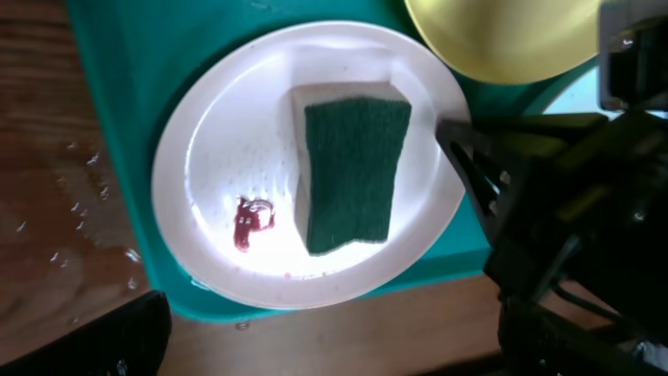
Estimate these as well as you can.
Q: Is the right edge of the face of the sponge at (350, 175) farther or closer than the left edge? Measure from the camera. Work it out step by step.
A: Normal (right, down, forward): x=0.29, y=0.50, z=-0.82
Result: Farther
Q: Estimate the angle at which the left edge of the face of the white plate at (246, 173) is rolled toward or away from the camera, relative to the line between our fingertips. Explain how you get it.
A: Normal (right, down, forward): x=0.27, y=0.52, z=-0.81
Line between the fingertips: x=1.00, y=0.01, z=0.00
Result: 16 deg toward
